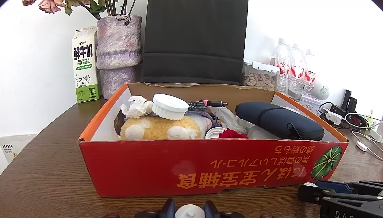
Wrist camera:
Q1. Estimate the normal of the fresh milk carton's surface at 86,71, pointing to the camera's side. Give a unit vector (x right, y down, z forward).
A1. (0.29, 0.31, -0.90)

